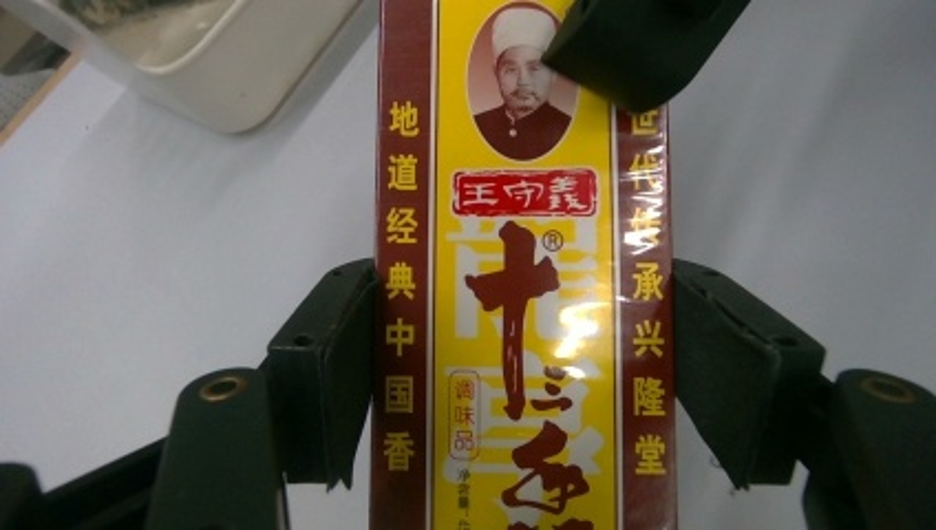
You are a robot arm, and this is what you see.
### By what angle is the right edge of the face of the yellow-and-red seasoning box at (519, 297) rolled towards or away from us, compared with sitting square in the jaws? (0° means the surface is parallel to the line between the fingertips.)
3° towards us

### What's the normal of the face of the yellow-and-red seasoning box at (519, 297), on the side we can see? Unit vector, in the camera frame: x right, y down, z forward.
[-0.05, -0.07, -1.00]

